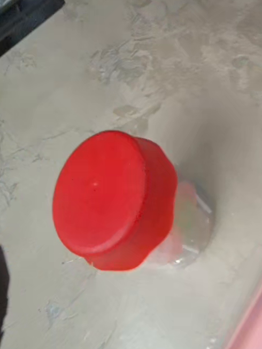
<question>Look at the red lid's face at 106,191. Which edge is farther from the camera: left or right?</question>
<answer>left</answer>
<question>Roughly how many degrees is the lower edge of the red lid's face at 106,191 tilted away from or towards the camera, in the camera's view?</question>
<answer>towards by 13 degrees</answer>
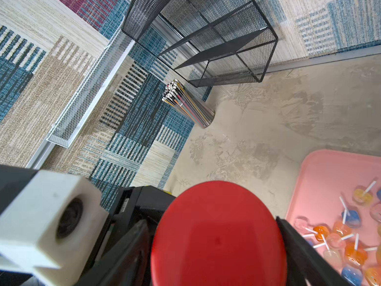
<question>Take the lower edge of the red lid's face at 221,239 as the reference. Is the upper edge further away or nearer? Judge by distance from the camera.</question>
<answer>further away</answer>
